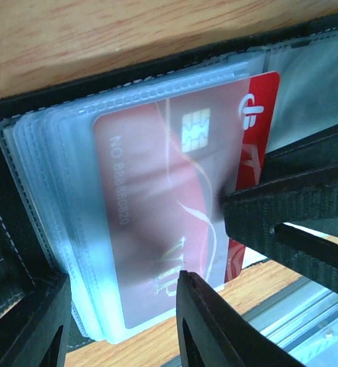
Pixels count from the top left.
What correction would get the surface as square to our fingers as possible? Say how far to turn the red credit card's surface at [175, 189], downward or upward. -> turn it 6 degrees upward
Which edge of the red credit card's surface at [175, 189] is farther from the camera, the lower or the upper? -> the lower edge
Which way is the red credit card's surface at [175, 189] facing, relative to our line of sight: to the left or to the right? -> to the right
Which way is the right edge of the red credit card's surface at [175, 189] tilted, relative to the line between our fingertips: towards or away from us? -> away from us
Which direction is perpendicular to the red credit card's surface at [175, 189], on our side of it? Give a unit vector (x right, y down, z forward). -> x=0.51, y=0.49, z=-0.71
